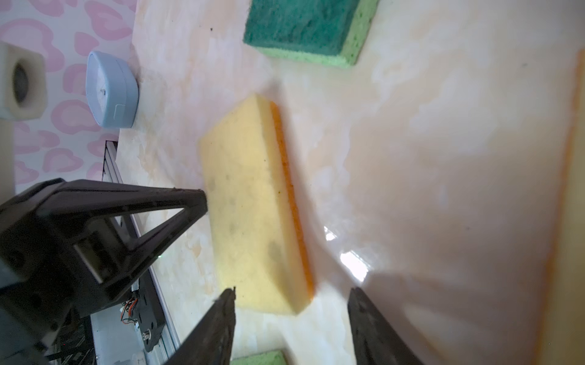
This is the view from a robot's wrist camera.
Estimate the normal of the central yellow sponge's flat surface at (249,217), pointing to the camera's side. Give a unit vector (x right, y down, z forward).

[-0.60, 0.00, -0.80]

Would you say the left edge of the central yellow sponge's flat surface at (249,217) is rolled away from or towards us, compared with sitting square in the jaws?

Away from us.

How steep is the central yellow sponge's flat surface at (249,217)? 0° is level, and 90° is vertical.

2 deg.

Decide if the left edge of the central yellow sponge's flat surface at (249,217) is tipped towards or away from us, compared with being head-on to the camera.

Away from us.

